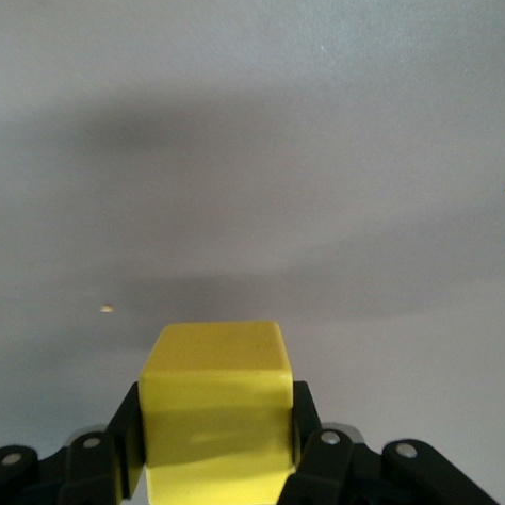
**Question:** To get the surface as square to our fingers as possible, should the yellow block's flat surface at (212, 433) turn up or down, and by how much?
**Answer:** Turn it up by 3 degrees

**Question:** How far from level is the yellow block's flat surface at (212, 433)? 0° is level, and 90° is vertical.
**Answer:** 14 degrees

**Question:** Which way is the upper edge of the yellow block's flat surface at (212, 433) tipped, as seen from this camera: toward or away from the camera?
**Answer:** Toward the camera

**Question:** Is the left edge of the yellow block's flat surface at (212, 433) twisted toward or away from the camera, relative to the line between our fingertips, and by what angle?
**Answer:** Toward the camera by 1 degree

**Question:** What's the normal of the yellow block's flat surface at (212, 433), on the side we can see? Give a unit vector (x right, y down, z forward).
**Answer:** (0.04, 0.17, -0.99)

